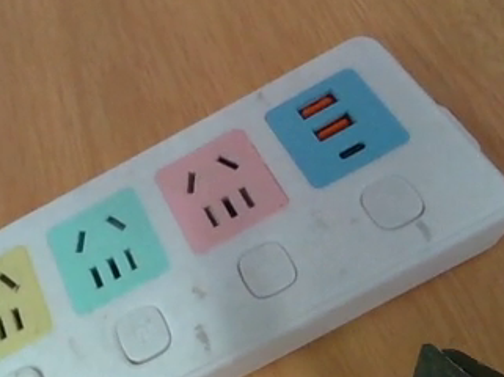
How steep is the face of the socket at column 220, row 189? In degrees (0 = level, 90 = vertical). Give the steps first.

Normal (right, down, forward): (-0.13, -0.43, -0.89)
Up: (-0.13, -0.43, -0.89)
Result: 0°.

